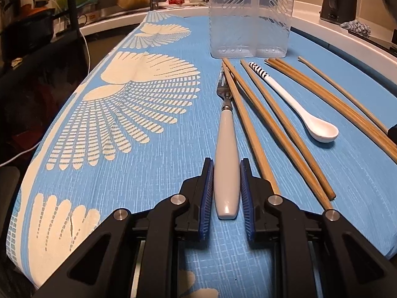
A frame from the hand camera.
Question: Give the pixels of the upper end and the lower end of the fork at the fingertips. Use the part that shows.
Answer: (225,69) and (228,220)

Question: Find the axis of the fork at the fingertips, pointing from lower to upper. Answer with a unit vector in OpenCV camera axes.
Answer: [0.10, -0.69, 0.72]

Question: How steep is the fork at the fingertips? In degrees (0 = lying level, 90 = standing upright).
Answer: 4°

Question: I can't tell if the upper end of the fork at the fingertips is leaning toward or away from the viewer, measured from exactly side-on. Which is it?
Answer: Away from the viewer

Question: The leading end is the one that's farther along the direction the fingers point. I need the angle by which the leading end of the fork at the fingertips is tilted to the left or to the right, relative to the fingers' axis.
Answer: To the left by 1°

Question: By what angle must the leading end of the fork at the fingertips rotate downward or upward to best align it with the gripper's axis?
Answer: Turn it downward by 18°

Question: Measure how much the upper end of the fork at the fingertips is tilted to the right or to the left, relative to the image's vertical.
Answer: To the left by 1°

